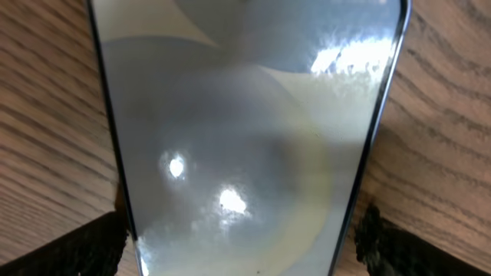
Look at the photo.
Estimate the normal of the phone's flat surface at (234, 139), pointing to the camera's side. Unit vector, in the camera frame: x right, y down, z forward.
[-0.02, 0.39, -0.92]
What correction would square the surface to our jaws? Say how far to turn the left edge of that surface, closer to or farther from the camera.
turn it closer to the camera by 1°
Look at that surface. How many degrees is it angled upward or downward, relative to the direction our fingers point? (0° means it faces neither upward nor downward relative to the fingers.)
upward by 3°
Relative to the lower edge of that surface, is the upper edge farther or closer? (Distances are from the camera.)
closer
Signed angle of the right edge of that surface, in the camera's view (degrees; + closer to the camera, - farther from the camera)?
4
